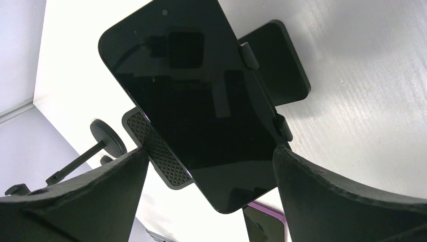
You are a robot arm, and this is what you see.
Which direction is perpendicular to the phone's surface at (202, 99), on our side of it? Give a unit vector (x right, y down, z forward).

(0.10, 0.31, -0.94)

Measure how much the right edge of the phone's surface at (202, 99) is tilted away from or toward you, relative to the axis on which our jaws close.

6° away

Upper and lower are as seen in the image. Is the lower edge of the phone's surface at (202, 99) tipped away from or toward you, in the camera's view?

away

